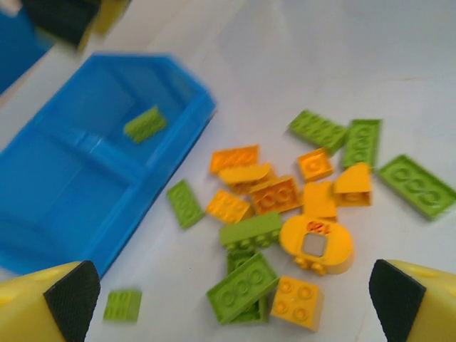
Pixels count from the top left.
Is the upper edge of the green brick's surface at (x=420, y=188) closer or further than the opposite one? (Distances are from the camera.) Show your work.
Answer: Normal (right, down, forward): [-0.43, -0.51, -0.75]
Result: further
